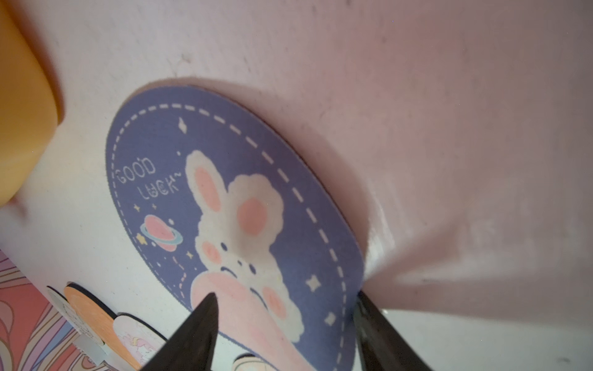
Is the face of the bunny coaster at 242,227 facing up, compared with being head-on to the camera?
no
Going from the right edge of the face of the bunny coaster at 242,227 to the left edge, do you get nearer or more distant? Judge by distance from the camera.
more distant
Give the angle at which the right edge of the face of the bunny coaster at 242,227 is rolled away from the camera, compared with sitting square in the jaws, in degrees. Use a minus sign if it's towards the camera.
-22
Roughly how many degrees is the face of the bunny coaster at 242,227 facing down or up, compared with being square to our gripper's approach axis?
down by 2 degrees
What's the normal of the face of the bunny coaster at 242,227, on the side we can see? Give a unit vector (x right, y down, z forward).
[-0.36, 0.44, -0.82]
